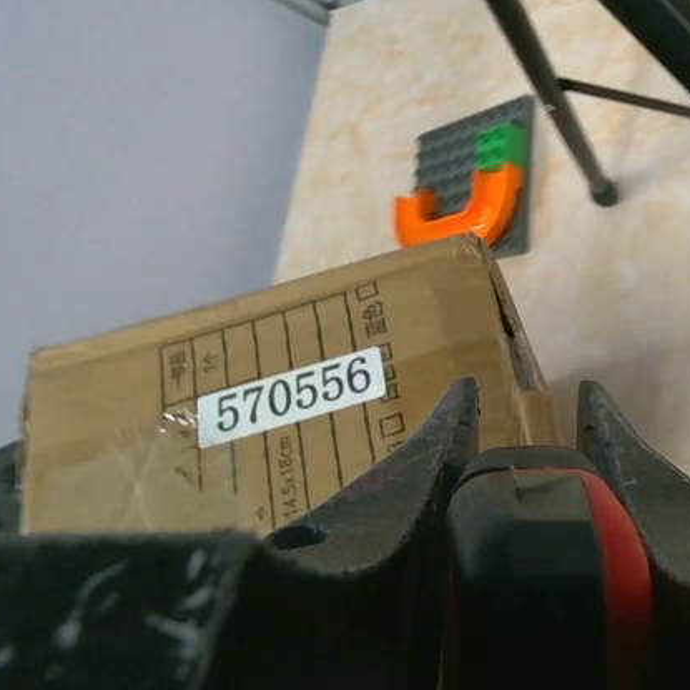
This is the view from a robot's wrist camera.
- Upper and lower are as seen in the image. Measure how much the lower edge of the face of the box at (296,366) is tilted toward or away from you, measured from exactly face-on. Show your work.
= Normal (right, down, forward): x=-0.15, y=-0.44, z=-0.88
Result: toward by 25 deg
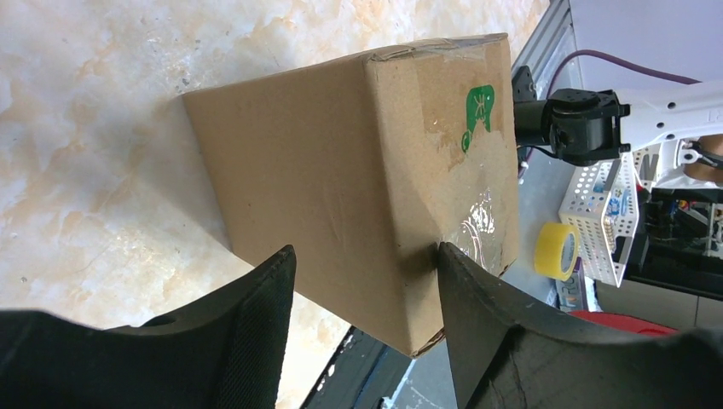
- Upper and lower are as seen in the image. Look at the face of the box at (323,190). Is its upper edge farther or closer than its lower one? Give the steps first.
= Normal (right, down, forward): x=-0.74, y=0.33, z=-0.59
Result: closer
